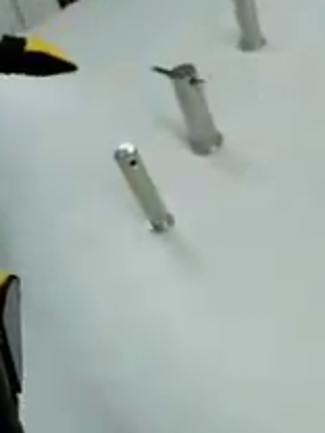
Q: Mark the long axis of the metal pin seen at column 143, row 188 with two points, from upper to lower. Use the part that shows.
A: column 120, row 145 and column 166, row 230
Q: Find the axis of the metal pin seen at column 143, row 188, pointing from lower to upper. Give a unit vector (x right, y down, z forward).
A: x=-0.35, y=-0.63, z=-0.69
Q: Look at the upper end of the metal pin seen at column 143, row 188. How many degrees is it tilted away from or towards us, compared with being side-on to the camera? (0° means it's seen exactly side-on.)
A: towards us by 40 deg
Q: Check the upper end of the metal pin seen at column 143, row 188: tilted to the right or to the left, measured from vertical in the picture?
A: to the left
